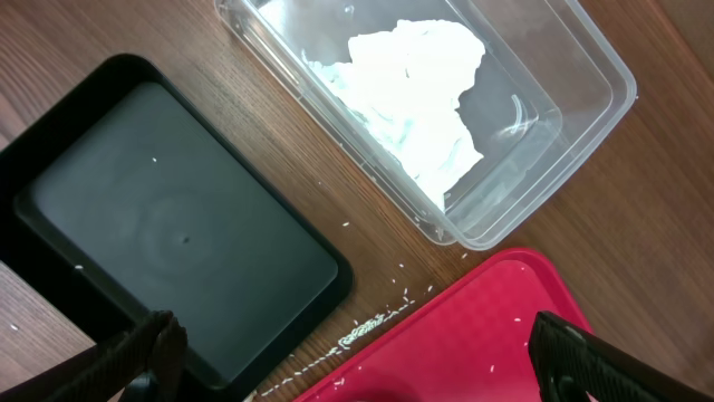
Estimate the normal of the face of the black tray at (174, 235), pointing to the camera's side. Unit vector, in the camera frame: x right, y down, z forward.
[0.13, 0.03, -0.99]

